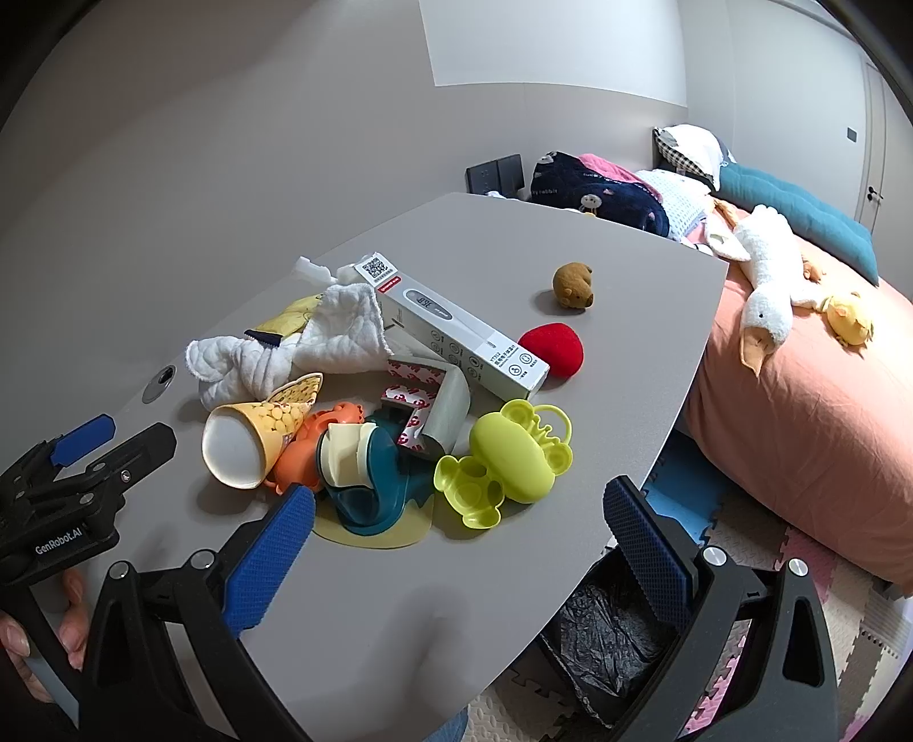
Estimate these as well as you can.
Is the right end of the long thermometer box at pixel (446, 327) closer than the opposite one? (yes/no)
Yes.
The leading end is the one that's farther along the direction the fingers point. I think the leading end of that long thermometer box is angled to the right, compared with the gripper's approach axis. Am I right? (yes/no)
No.
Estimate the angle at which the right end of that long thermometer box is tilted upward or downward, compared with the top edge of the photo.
Down by 37°.
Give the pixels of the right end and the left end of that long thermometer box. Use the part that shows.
(535, 394) and (356, 262)
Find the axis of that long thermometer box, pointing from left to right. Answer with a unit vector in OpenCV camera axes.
[0.73, 0.59, -0.34]
